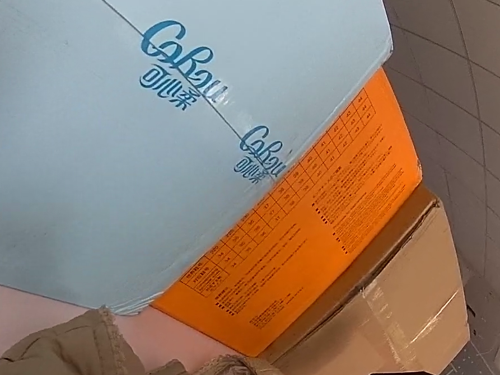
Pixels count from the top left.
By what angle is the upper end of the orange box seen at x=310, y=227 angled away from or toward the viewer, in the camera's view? 3° away from the viewer
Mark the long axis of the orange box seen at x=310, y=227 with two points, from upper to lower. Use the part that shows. x=414, y=98 and x=192, y=349
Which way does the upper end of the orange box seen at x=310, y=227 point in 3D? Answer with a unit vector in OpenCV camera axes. x=0.66, y=-0.75, z=0.01
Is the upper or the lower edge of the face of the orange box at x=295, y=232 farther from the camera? the lower edge
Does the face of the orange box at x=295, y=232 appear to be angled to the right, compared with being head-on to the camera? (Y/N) Y
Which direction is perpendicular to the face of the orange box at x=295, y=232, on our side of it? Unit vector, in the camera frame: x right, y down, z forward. x=0.51, y=0.44, z=-0.74
